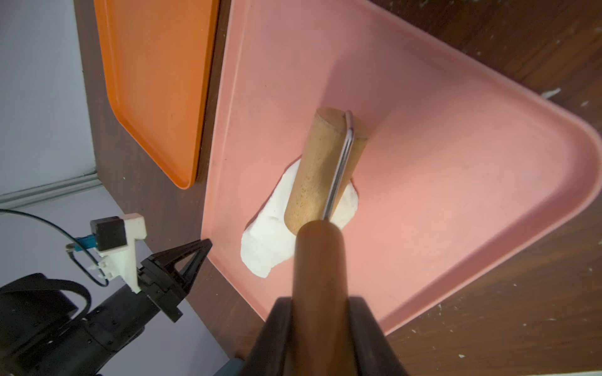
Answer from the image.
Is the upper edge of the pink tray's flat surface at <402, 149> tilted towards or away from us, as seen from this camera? Towards us
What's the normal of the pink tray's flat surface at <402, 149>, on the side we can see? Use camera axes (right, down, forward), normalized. x=-0.53, y=0.35, z=-0.77
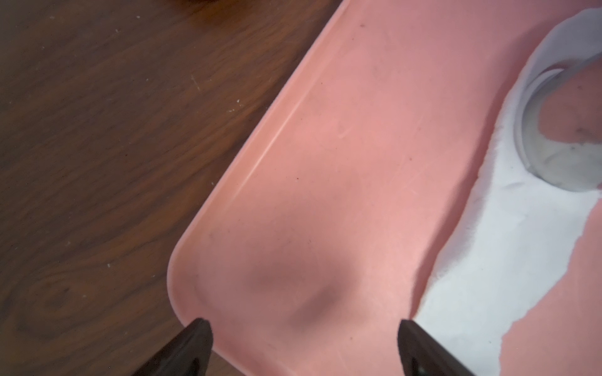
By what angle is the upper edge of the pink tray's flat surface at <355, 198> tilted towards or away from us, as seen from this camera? 3° towards us
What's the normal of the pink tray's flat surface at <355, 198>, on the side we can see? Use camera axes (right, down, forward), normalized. x=0.01, y=0.01, z=-1.00
